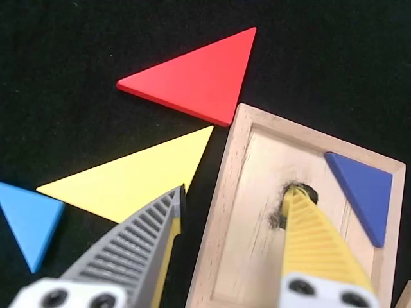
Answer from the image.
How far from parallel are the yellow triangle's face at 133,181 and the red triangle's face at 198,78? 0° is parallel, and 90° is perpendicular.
1°.
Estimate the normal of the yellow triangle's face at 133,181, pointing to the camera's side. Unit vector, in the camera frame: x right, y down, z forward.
x=0.24, y=-0.12, z=-0.96
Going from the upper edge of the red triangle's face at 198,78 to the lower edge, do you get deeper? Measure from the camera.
Nope.
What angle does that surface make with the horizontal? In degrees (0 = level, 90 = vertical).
2°.
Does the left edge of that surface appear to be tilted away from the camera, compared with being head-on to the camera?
Nope.
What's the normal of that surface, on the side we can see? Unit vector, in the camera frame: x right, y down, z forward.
x=0.24, y=-0.14, z=-0.96
